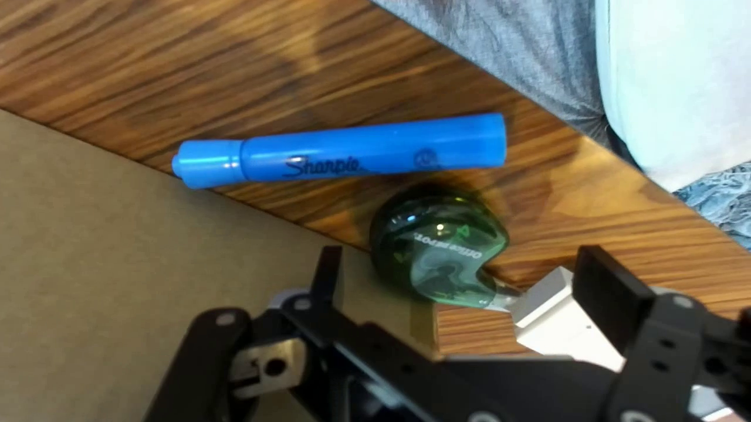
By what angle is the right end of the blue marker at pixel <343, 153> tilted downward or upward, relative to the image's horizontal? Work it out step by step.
Ends: right <506, 139>; left <172, 168>
Result: 5 degrees up.

